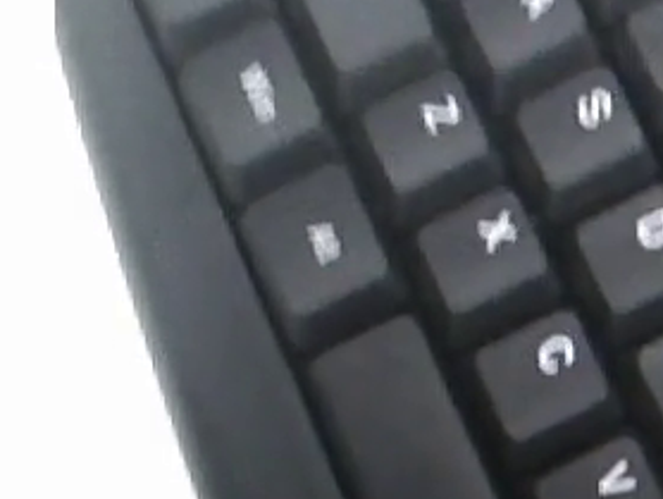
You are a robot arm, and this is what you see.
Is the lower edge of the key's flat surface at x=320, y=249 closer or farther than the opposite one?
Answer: closer
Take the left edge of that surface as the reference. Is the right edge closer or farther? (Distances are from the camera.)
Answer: closer
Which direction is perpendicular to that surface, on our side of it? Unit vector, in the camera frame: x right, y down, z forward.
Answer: (-0.46, -0.31, -0.83)
